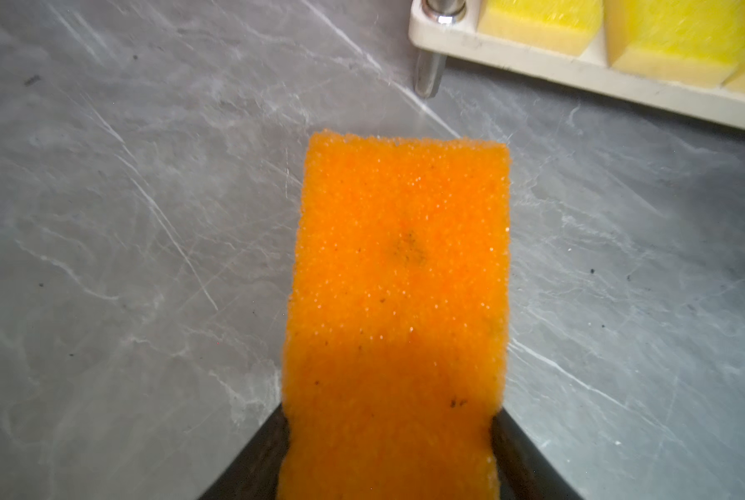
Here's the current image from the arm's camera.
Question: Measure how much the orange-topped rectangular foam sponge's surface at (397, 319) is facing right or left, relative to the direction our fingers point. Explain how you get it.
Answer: Normal (right, down, forward): (-0.05, -0.19, -0.98)
Fingers: (0.04, -0.46, 0.89)
Result: 0°

